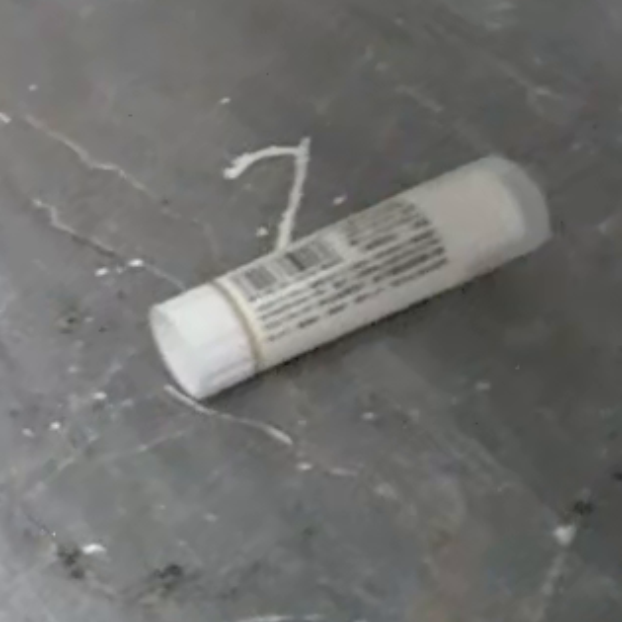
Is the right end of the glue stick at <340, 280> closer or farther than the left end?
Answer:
farther
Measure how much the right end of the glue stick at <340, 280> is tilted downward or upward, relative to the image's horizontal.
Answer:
upward by 26 degrees
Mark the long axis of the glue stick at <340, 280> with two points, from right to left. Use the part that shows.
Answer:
<537, 186> and <164, 364>
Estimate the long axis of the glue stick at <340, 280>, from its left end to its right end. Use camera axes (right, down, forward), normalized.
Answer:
x=0.83, y=-0.44, z=0.33
